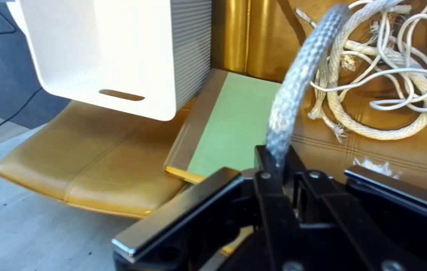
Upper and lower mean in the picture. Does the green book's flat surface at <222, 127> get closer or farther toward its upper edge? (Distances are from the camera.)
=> Farther
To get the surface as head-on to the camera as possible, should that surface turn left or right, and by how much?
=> 0°
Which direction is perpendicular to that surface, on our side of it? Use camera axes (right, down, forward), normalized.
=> [-0.02, -0.57, -0.82]
